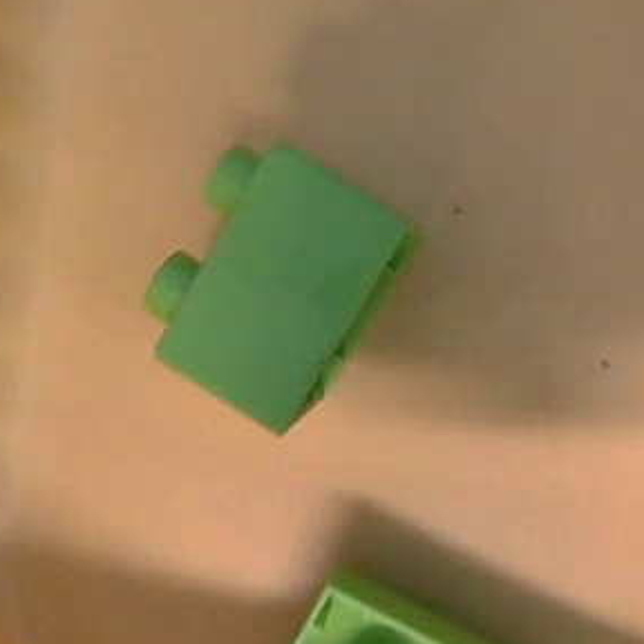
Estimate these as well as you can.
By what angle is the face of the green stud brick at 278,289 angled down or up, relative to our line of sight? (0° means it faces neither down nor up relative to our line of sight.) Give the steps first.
Normal (right, down, forward): (-0.17, 0.07, -0.98)
Result: Down by 2 degrees
